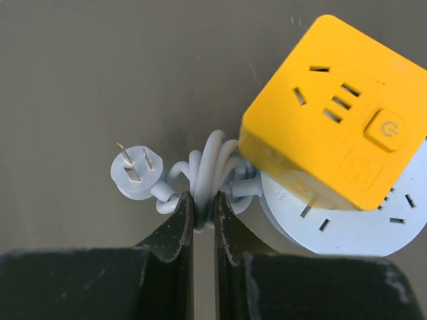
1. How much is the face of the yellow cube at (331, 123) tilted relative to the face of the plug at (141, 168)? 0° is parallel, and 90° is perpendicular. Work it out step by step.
Normal (right, down, forward): [-0.15, -0.11, -0.98]
Other normal: [-0.14, -0.23, -0.96]
Result: 7°
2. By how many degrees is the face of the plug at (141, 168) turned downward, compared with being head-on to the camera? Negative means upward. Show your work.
Normal (right, down, forward): [-0.14, -0.23, -0.96]
Result: -12
